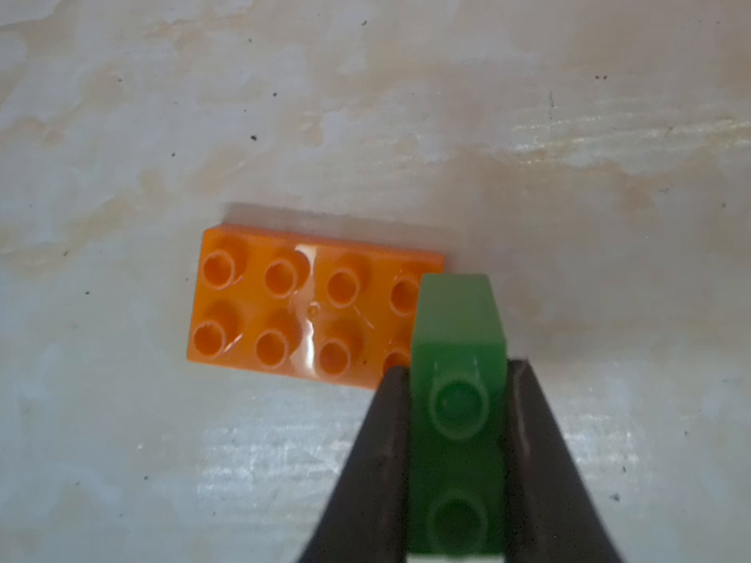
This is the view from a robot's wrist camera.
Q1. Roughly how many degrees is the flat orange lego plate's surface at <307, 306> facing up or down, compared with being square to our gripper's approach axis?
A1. 32° up

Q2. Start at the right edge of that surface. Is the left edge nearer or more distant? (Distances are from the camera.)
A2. More distant

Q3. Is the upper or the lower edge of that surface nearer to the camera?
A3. The upper edge

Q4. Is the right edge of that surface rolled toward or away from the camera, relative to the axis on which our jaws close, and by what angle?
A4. 3° toward the camera

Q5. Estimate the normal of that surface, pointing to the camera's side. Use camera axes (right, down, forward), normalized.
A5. [-0.19, 0.22, -0.96]

